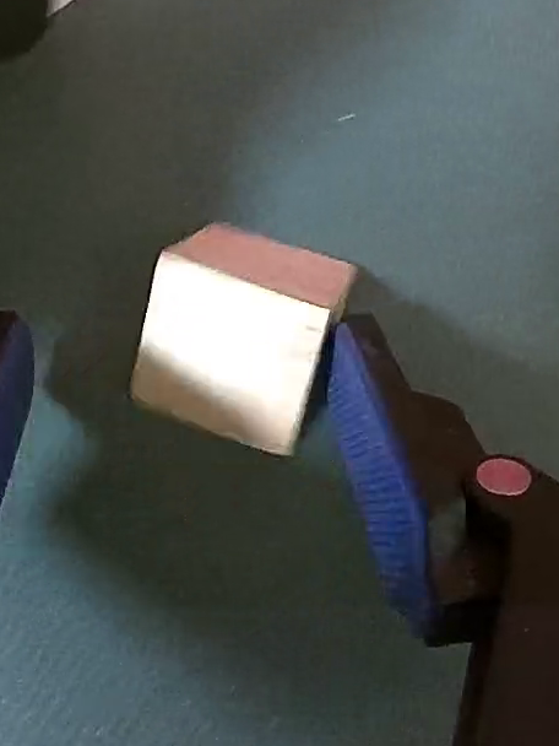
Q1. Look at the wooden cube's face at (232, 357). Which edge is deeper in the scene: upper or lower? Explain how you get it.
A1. Normal (right, down, forward): (-0.28, 0.38, -0.88)
Result: The lower edge

